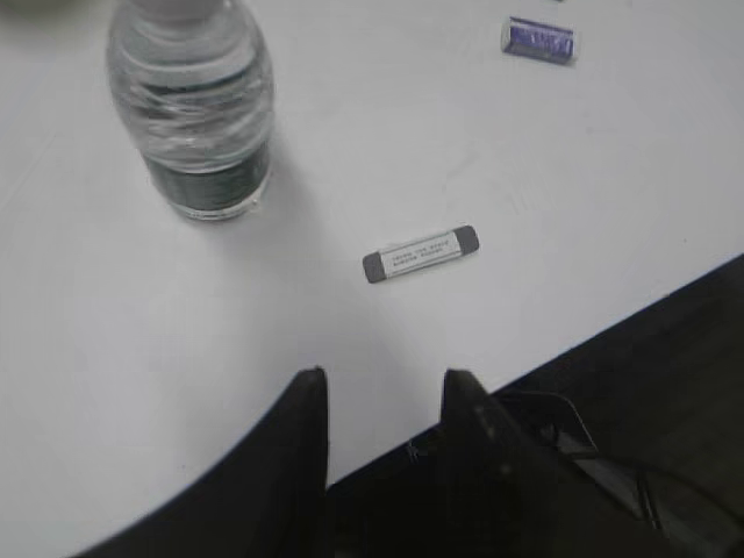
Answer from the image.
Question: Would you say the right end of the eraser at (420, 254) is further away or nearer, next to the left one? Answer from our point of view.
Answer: further away

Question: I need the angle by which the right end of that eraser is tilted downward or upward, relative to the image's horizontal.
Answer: upward by 17°

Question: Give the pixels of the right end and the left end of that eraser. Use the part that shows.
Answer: (477, 236) and (364, 270)

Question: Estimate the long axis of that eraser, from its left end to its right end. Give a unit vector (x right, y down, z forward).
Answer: (0.93, -0.28, 0.24)

